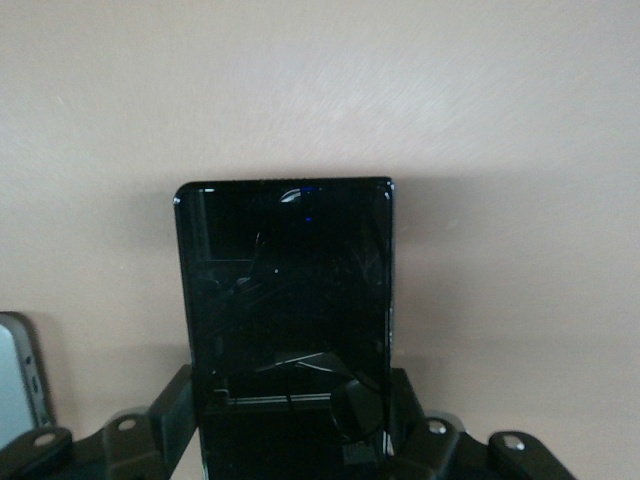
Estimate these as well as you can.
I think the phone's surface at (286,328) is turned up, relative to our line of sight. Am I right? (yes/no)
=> no
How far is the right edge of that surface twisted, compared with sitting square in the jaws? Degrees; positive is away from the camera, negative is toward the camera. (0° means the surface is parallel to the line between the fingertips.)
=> -1
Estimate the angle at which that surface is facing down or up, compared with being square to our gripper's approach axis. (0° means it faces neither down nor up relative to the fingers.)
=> down by 3 degrees
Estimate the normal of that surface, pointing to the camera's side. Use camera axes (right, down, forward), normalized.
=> (-0.01, 0.16, -0.99)
